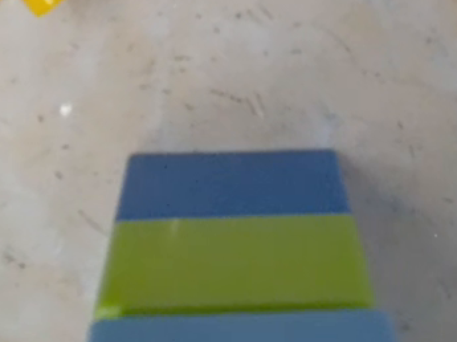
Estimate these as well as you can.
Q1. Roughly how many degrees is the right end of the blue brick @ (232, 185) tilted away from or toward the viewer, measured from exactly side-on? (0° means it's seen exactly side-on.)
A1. 0 deg

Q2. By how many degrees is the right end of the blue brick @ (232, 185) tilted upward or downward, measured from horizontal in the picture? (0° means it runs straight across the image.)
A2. 2 deg upward

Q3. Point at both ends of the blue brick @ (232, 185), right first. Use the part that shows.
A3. (347, 180) and (115, 190)

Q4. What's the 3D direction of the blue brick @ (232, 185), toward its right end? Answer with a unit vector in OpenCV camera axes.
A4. x=1.00, y=-0.03, z=0.00

